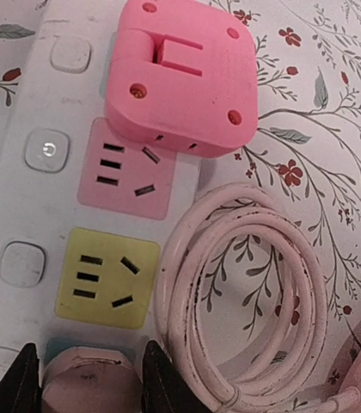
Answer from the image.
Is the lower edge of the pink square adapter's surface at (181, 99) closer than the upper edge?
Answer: yes
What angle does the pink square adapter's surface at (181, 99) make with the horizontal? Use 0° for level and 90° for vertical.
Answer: 6 degrees
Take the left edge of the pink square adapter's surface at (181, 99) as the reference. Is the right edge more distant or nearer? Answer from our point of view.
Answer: more distant
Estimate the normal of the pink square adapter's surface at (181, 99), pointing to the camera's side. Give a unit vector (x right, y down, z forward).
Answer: (0.32, -0.08, -0.95)
